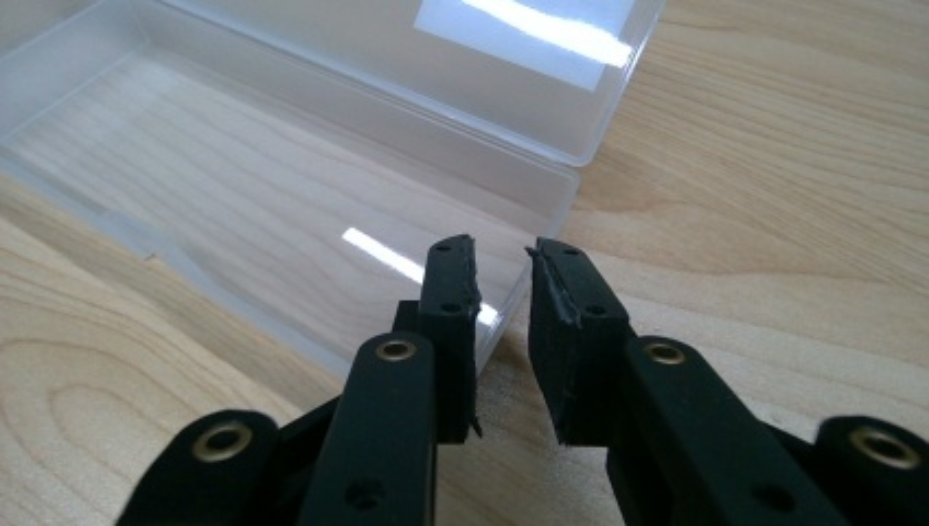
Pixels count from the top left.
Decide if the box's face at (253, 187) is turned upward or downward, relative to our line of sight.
Up
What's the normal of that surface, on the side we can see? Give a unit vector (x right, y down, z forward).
x=0.01, y=-0.49, z=-0.87
